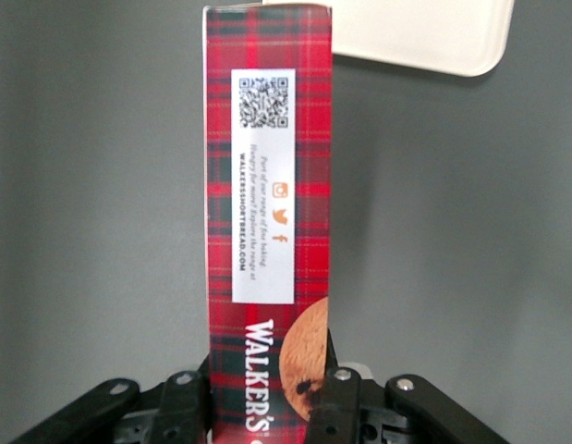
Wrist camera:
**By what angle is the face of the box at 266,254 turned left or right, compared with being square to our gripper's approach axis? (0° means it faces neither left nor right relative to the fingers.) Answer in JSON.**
{"direction": "left", "degrees": 1}

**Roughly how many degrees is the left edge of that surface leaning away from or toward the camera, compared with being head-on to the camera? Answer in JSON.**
{"direction": "away", "degrees": 6}

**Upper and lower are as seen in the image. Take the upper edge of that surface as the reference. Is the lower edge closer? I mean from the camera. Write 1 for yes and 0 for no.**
0

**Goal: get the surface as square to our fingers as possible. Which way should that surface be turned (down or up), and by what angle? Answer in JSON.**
{"turn": "down", "degrees": 5}

